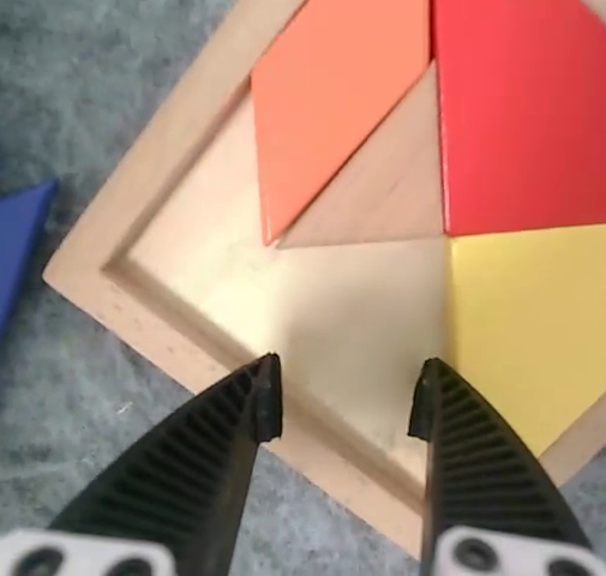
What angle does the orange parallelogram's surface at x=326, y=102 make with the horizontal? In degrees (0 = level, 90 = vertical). 2°.
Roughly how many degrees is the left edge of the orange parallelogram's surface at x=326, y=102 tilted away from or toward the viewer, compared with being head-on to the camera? 0°.
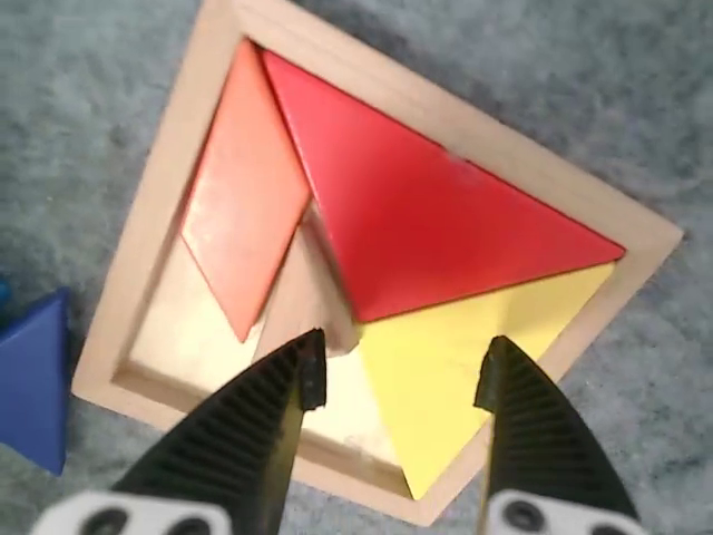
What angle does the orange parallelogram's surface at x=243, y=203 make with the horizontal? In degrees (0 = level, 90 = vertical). 2°.
